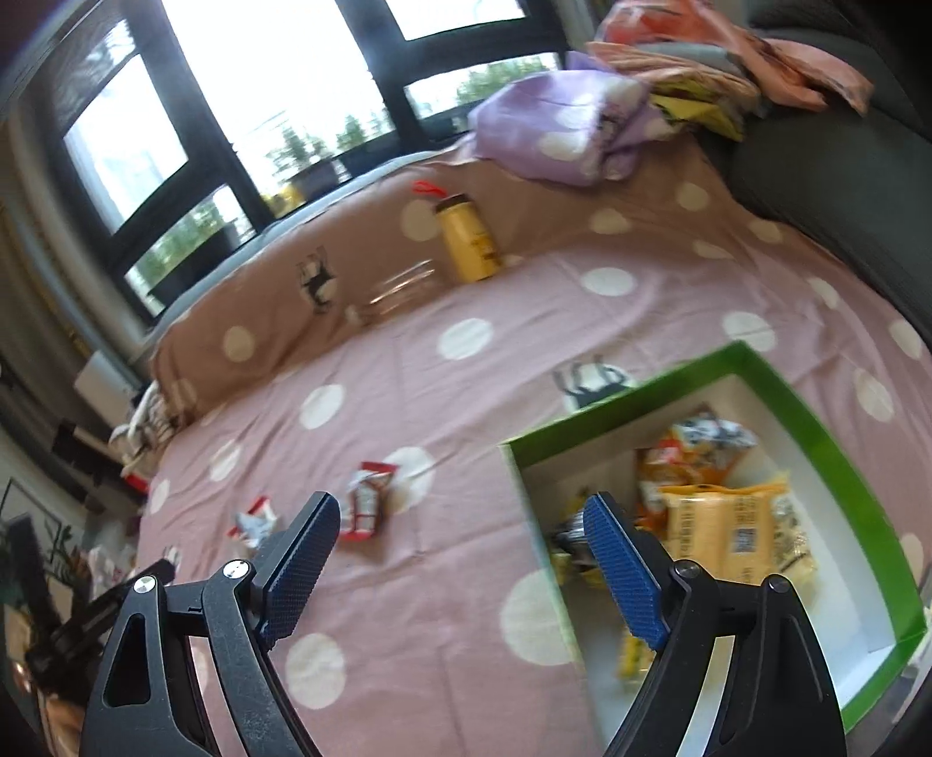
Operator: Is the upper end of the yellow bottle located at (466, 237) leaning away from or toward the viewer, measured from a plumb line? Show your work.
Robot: Ends: upper (450, 195); lower (482, 278)
Axis, lower to upper (right, down, forward): x=-0.34, y=-0.93, z=-0.17
Up: x=-0.33, y=-0.68, z=-0.66
Result: away
